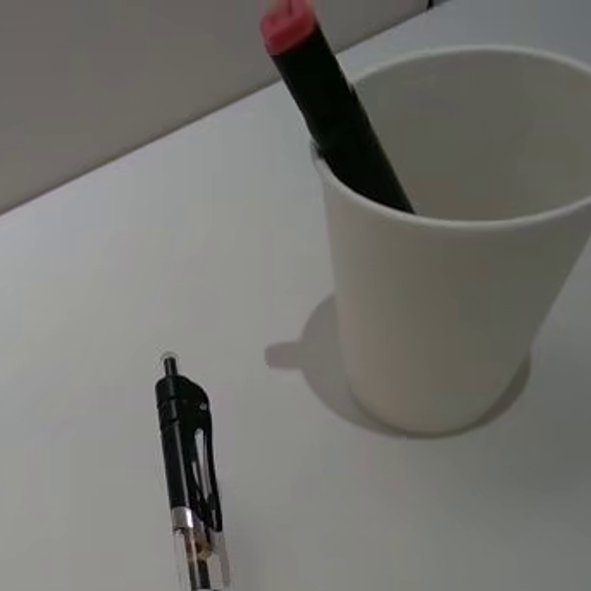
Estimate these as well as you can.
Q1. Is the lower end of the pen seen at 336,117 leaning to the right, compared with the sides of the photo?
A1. yes

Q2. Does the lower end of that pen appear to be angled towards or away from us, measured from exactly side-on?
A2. away

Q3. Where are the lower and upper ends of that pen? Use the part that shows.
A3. 396,220 and 271,7

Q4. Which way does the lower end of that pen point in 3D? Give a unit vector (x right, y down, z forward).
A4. (0.47, 0.56, 0.68)

